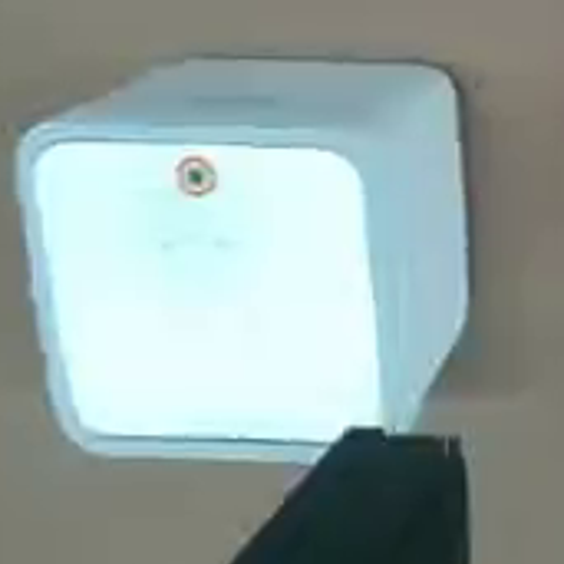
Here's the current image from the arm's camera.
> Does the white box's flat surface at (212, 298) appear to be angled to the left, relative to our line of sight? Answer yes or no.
yes
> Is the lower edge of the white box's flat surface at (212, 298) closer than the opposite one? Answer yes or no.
no
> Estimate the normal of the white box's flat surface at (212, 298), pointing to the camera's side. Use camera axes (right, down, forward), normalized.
(-0.40, 0.42, -0.81)
